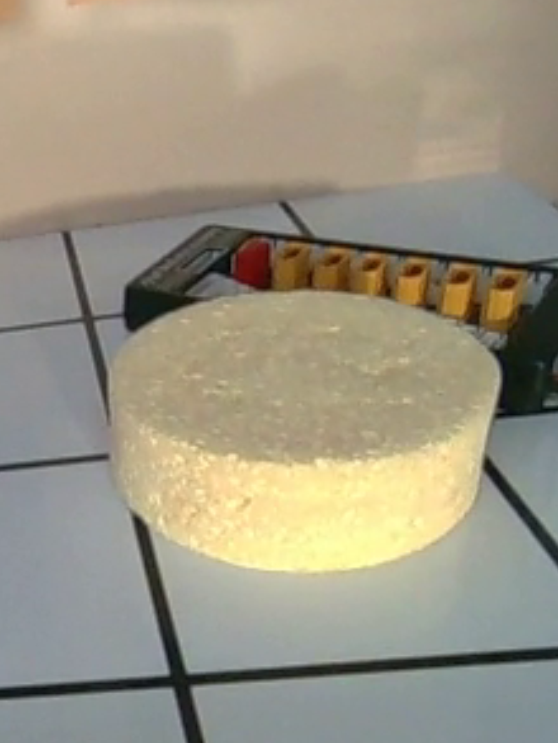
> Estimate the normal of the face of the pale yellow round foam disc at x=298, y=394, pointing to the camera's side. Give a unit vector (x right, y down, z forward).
x=0.03, y=-0.86, z=-0.51
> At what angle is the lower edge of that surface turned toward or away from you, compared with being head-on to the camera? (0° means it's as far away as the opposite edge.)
Toward by 58°
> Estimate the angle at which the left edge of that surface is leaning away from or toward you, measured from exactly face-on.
Toward by 5°
